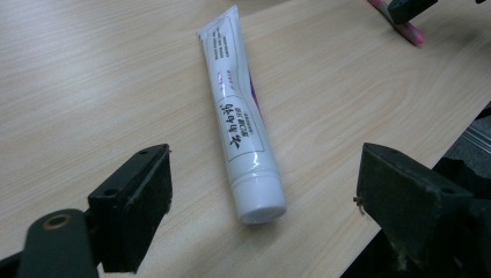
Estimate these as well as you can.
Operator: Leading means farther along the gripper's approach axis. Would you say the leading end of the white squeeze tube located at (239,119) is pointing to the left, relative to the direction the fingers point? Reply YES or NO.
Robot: YES
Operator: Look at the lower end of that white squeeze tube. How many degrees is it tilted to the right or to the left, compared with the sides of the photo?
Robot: to the right by 13 deg
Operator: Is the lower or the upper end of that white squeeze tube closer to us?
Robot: the lower end
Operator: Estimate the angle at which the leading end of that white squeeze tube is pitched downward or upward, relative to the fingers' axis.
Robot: upward by 37 deg
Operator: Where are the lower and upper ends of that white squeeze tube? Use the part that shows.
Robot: (264,222) and (214,10)
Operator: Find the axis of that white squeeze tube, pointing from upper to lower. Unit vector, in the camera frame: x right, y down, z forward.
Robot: x=0.19, y=0.80, z=-0.57
